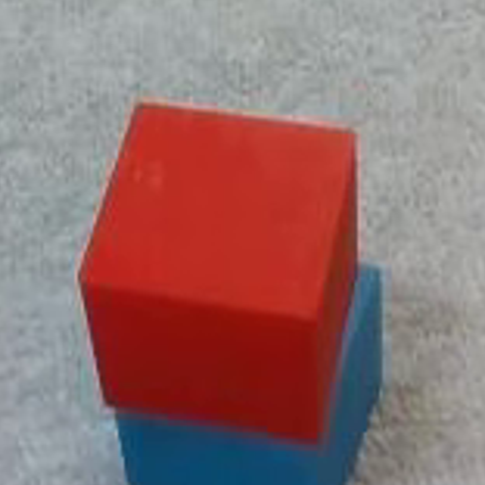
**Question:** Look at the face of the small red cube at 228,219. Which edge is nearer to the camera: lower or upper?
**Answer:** The lower edge.

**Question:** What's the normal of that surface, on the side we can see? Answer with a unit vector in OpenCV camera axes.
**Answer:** x=-0.04, y=-0.60, z=-0.80

